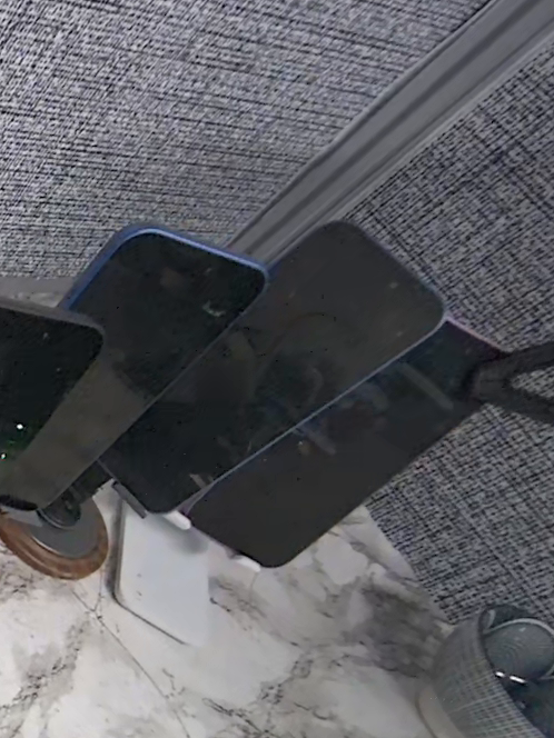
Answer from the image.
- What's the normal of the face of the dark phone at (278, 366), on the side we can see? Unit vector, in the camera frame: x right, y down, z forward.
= (0.04, 0.01, -1.00)
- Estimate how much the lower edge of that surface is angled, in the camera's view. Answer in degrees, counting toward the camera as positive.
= 0
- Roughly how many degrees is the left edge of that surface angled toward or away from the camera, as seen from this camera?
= toward by 2 degrees
